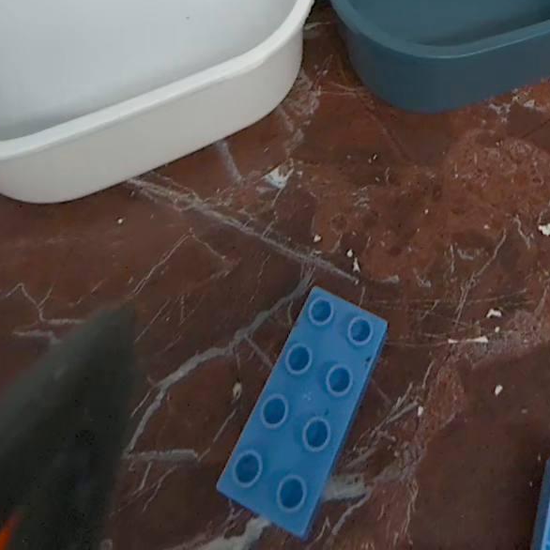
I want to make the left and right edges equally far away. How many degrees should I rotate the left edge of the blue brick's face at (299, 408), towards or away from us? Turn it towards us by 4°.
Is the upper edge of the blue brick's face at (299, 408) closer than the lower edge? No.
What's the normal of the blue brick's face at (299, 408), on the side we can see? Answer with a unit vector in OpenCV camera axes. (-0.09, -0.34, -0.94)
